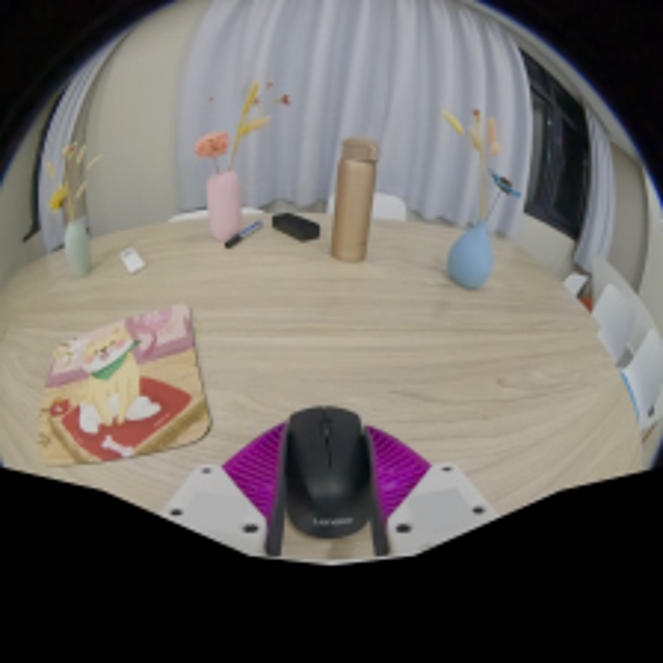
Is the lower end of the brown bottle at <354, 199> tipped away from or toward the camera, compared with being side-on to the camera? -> away
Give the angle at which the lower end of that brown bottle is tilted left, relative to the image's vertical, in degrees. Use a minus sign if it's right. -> 5
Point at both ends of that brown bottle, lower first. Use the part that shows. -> <348, 261> and <359, 138>
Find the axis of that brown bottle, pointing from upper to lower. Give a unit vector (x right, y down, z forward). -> (-0.06, 0.76, 0.64)
